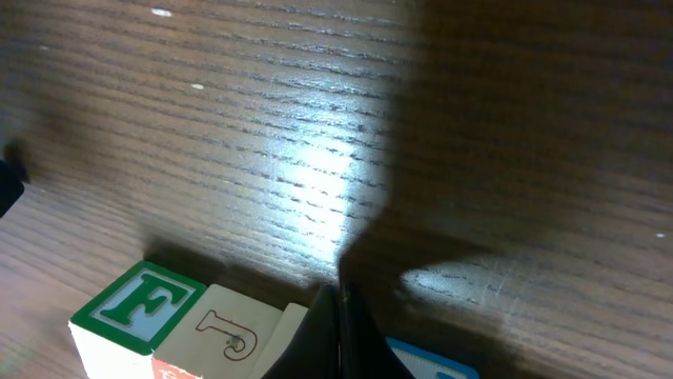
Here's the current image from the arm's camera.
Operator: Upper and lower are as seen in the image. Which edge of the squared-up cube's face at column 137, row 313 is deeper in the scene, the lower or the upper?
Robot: Upper
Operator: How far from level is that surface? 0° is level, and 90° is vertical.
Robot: 86°
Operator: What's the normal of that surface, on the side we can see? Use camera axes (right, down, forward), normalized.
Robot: (0.13, -0.81, -0.57)
